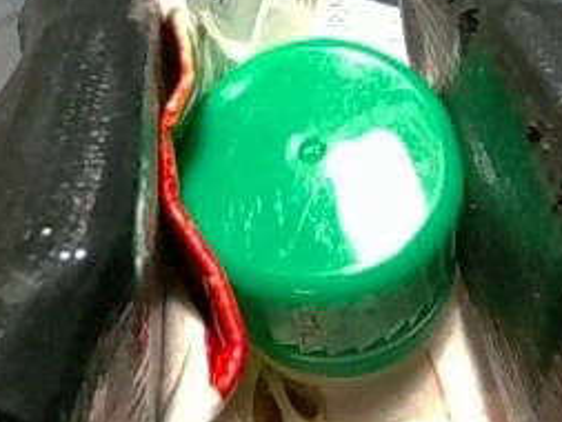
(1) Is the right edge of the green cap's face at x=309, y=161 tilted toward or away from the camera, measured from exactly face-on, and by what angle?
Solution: Toward by 2°.
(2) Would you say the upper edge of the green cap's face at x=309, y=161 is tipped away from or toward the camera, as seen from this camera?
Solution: Away.
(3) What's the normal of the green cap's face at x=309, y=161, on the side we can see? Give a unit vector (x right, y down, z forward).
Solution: [-0.06, -0.43, -0.90]
